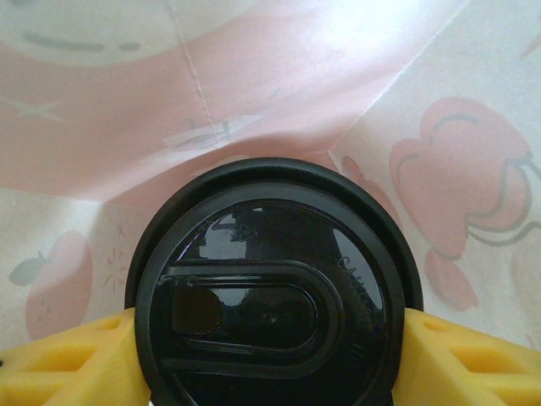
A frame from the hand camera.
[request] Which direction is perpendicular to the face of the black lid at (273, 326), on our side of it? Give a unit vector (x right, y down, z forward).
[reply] [0.02, -0.11, -0.99]
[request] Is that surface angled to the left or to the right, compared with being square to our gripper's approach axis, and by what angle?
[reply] 3 degrees to the right
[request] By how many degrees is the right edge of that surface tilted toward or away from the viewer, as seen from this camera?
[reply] 2 degrees away from the viewer
